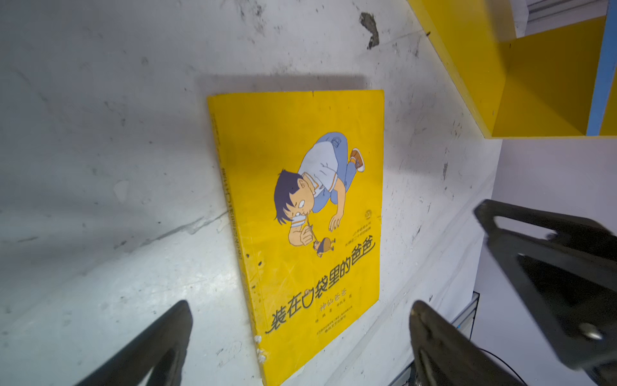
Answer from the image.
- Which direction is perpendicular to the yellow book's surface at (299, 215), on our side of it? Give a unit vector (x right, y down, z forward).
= (0.58, 0.18, -0.79)
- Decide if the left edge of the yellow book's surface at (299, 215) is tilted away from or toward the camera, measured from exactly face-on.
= toward the camera
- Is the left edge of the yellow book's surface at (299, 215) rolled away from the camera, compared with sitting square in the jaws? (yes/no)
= no
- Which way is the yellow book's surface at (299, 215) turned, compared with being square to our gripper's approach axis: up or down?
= up
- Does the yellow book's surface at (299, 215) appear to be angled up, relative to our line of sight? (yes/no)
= no
